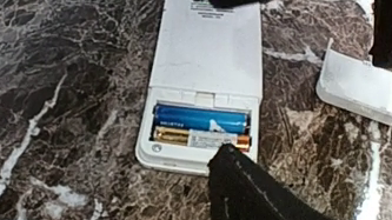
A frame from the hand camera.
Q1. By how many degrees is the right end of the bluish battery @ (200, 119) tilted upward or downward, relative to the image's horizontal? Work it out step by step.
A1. Ends: right (246, 123); left (153, 114)
Result: 5 deg downward.

